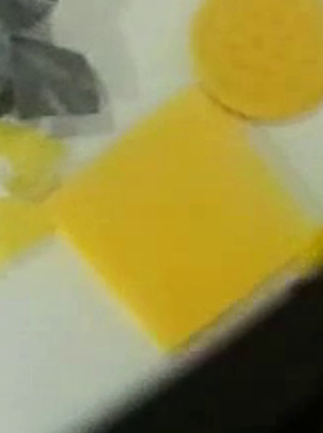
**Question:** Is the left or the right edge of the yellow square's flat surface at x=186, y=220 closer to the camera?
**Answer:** Right

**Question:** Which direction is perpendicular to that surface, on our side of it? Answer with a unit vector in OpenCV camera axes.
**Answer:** x=-0.29, y=-0.03, z=-0.96

